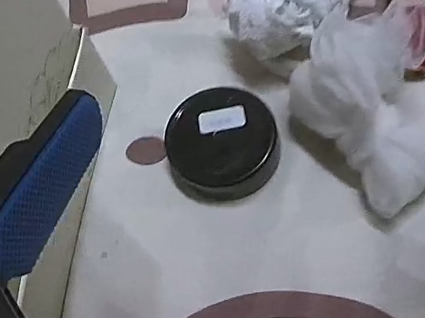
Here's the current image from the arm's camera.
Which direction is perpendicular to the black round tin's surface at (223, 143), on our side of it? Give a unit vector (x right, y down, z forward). (-0.22, -0.32, -0.92)
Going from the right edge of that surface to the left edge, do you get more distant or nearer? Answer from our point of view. More distant.
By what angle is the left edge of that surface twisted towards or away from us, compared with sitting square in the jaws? 6° away.
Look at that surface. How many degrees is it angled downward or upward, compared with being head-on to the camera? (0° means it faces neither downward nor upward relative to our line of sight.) 21° up.
